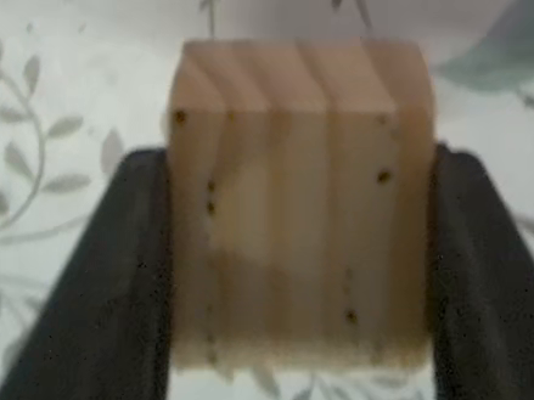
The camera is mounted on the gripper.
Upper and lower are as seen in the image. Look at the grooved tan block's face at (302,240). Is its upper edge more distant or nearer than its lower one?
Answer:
nearer
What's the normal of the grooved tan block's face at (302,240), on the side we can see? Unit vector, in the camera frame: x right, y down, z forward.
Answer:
(-0.03, 0.44, -0.90)
